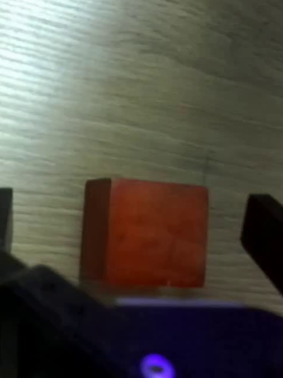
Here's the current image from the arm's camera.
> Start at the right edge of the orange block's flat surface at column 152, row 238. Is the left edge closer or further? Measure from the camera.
Closer
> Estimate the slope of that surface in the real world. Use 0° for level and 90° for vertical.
1 deg
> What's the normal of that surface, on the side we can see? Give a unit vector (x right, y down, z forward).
x=0.33, y=-0.06, z=-0.94
